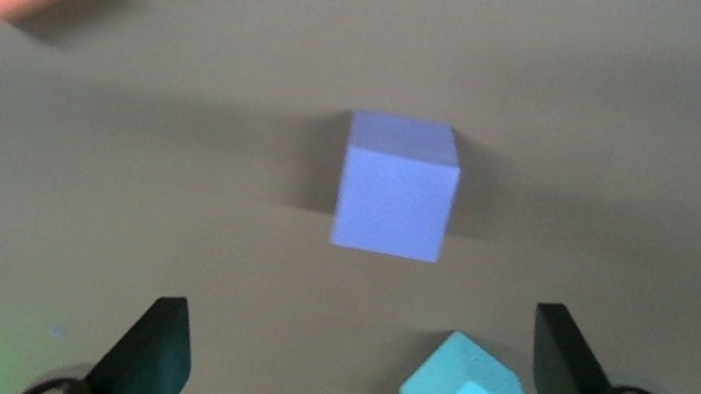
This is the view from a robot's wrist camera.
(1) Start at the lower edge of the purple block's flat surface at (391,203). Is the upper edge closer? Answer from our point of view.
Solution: yes
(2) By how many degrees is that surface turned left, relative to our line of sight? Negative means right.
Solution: 0
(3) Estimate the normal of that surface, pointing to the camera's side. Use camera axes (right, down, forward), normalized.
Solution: x=-0.07, y=0.46, z=-0.88
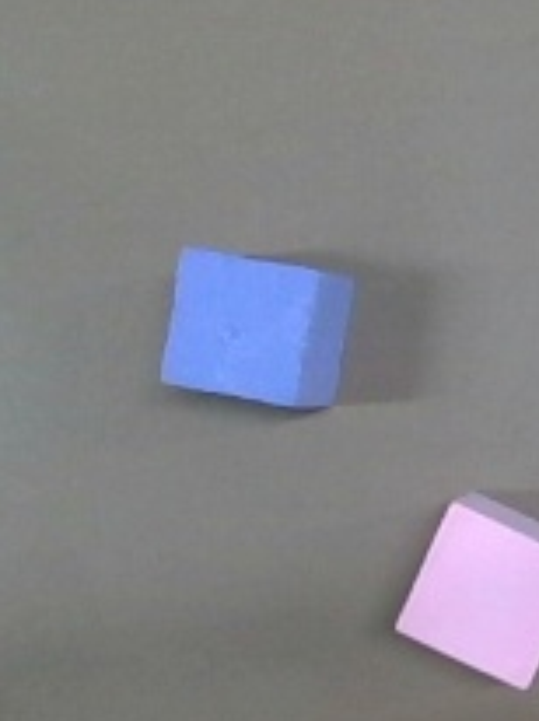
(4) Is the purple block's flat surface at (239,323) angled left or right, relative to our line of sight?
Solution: left
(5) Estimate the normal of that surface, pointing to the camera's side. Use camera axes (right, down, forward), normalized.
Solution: x=-0.28, y=0.03, z=-0.96
